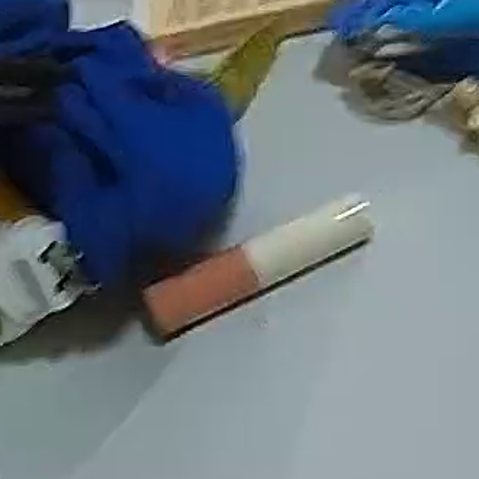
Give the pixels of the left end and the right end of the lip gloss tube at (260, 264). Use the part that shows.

(148, 315) and (372, 212)

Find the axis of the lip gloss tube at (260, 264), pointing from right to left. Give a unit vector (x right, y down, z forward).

[-0.90, 0.40, -0.16]

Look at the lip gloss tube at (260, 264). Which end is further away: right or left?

right

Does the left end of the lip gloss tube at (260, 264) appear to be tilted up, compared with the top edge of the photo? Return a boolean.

false

